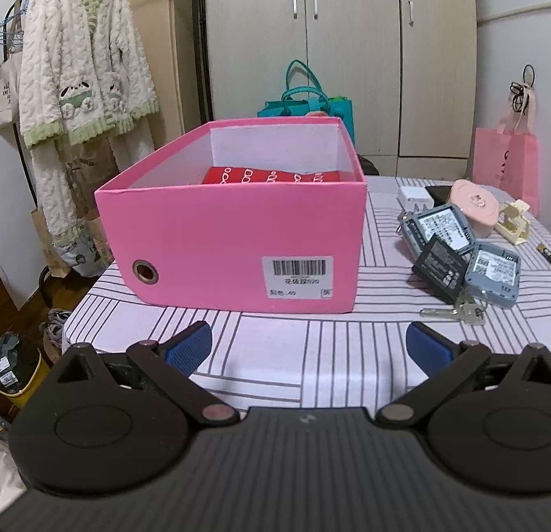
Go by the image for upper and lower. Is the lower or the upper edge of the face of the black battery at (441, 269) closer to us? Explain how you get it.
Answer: Normal (right, down, forward): [0.19, -0.56, -0.81]
Result: the lower edge
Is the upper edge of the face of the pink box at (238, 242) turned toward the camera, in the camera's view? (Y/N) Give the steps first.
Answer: Normal (right, down, forward): [-0.09, 0.60, -0.80]
Result: Y
